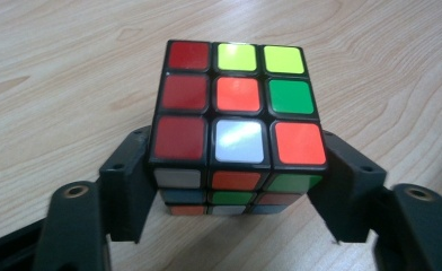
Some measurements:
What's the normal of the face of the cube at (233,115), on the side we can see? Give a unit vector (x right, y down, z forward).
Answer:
[0.09, -0.42, -0.90]
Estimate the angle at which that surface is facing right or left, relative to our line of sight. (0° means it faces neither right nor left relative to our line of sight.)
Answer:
Right by 9°
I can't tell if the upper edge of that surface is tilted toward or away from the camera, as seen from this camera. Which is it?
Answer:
Away
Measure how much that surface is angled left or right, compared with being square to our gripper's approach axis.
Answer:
Right by 3°
